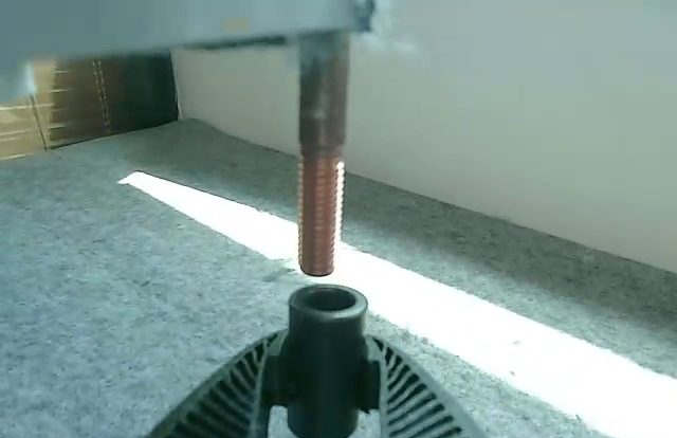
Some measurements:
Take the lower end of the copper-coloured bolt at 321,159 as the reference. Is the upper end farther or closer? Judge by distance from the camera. Closer.
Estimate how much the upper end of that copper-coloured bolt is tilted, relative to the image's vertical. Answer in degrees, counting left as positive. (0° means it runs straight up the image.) -1
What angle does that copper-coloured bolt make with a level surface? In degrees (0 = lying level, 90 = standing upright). 84 deg.
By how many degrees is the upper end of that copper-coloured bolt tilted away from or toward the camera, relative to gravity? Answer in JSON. {"direction": "away", "degrees": 6}
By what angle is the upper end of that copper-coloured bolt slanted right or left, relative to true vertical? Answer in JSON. {"direction": "right", "degrees": 1}
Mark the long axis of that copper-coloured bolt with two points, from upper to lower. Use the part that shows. 323,31 and 318,275
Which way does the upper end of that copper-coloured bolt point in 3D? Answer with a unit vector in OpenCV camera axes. [0.04, -0.93, -0.36]
